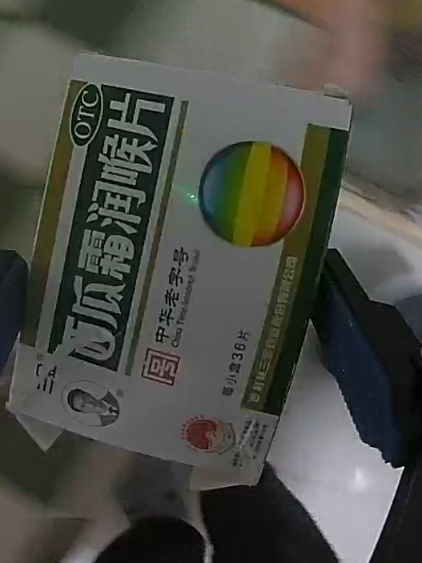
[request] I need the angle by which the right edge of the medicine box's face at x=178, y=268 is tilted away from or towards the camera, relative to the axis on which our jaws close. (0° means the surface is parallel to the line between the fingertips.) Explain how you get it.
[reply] Normal (right, down, forward): [-0.09, 0.14, -0.99]
Line between the fingertips: [0.99, -0.01, 0.10]
Result: towards by 11 degrees
